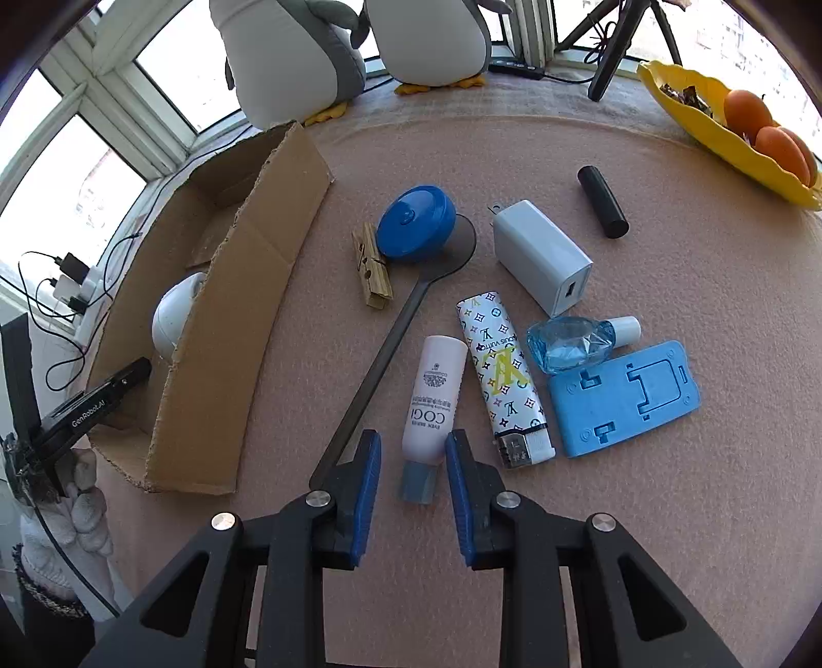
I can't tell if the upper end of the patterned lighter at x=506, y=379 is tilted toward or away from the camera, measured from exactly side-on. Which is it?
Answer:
Away from the camera.
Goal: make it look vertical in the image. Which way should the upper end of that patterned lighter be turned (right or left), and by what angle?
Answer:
Turn it right by 18°.
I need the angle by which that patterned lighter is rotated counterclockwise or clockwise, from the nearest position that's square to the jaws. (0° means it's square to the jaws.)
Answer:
Counterclockwise by 15°.
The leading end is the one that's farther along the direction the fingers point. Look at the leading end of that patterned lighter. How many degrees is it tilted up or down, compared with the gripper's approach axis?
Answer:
Up by 52°.
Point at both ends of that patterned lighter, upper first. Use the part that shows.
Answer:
x=477, y=294 and x=531, y=464
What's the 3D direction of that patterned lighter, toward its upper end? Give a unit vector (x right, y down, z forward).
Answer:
[-0.21, -0.87, 0.45]
